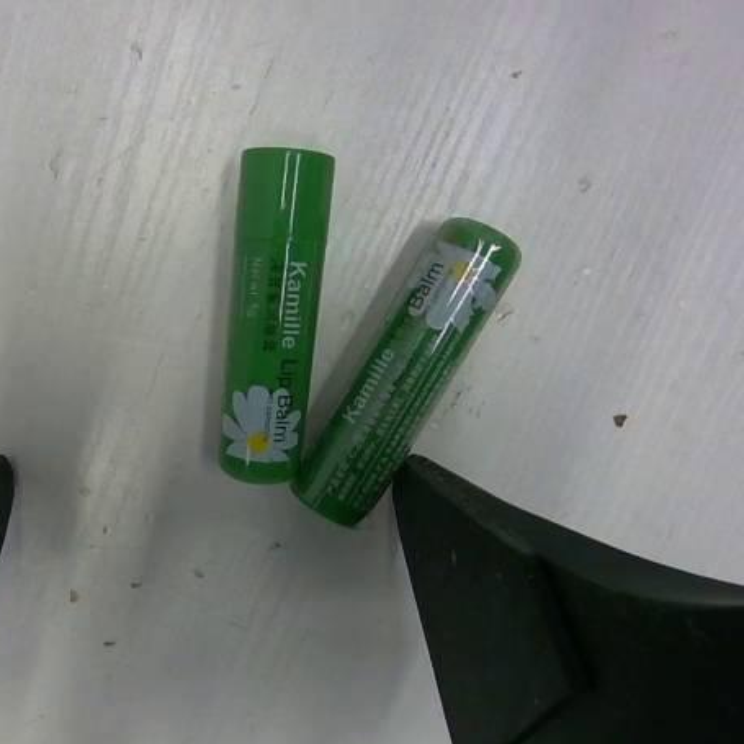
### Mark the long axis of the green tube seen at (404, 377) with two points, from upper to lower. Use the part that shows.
(489, 227) and (324, 515)

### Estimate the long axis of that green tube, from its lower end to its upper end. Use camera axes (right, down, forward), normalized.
[0.48, -0.88, -0.03]

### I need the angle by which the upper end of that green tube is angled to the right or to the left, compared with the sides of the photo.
30° to the right.

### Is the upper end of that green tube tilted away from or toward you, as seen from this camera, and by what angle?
1° toward me.

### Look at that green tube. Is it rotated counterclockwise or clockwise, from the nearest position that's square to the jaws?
Clockwise.

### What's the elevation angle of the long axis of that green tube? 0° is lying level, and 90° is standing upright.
1°.

